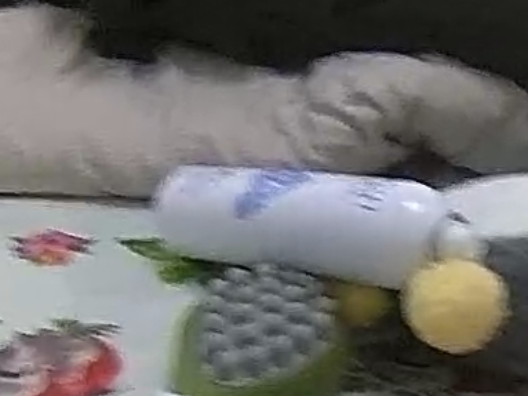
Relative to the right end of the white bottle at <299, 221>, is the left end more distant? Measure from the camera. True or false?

True.

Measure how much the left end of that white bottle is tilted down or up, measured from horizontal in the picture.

Up by 8°.

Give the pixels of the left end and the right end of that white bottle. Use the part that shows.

<153, 204> and <447, 243>

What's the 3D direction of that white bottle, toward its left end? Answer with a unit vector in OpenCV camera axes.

[-0.73, -0.11, 0.67]

